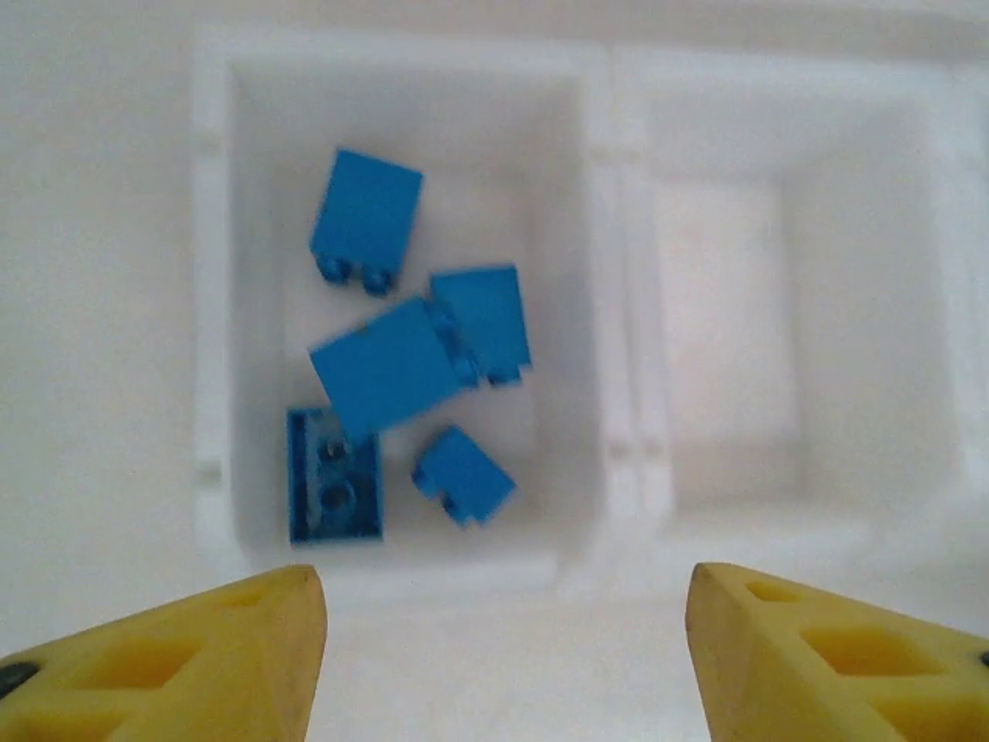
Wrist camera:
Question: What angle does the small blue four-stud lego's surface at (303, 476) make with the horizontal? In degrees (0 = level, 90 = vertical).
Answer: 5°

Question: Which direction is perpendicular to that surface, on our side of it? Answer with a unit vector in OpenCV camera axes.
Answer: (0.22, -0.11, -0.97)

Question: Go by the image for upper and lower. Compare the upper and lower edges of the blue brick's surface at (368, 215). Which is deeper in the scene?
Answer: upper

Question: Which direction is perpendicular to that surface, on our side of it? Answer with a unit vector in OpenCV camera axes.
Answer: (0.21, -0.07, -0.97)

